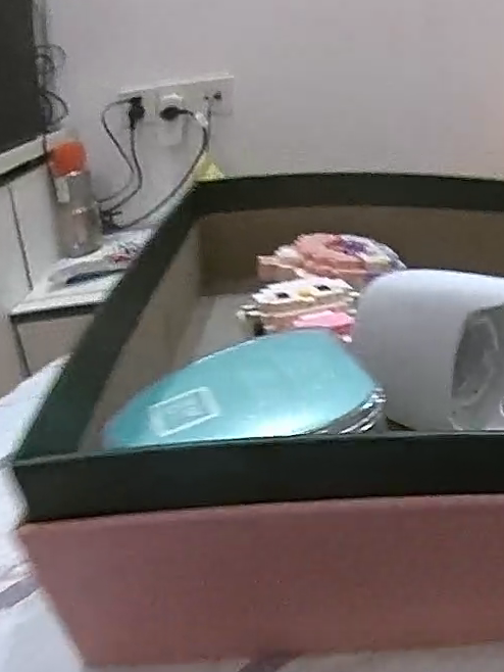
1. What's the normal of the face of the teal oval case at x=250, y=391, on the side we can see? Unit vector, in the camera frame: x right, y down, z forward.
(-0.18, -0.87, -0.47)
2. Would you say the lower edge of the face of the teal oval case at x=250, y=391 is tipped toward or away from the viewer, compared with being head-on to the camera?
Toward.
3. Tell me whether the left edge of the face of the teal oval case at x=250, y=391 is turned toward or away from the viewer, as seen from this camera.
Away.
